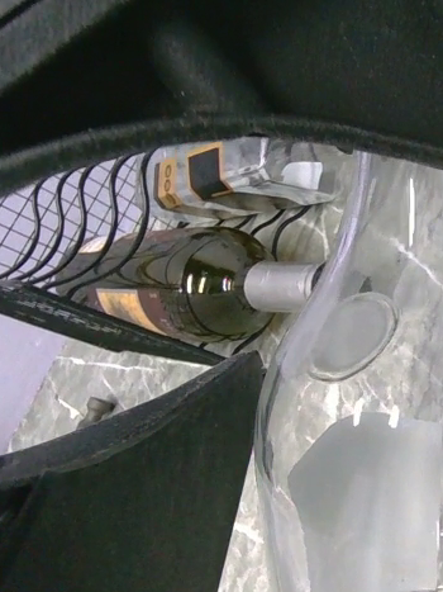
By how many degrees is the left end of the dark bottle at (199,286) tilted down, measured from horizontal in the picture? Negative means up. -1
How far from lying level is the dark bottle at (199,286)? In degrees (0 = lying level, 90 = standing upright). 10 degrees
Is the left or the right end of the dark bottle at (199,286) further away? The left end
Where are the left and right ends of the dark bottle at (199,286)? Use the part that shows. (57,284) and (319,289)
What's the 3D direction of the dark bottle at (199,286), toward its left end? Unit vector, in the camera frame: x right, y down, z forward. [-0.70, -0.02, 0.72]
